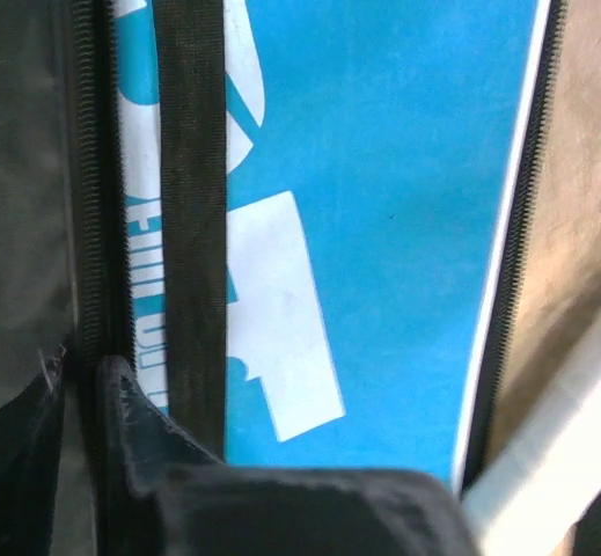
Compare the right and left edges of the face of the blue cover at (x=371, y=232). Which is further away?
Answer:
right
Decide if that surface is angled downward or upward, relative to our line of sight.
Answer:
down
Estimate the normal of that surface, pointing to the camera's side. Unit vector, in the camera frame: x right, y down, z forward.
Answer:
[0.34, 0.29, -0.89]
